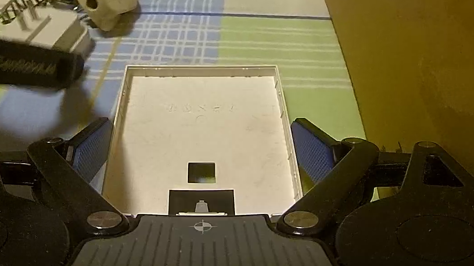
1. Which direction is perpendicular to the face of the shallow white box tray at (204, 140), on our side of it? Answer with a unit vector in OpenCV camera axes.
[0.08, -0.53, -0.85]
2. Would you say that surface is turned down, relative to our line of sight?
no
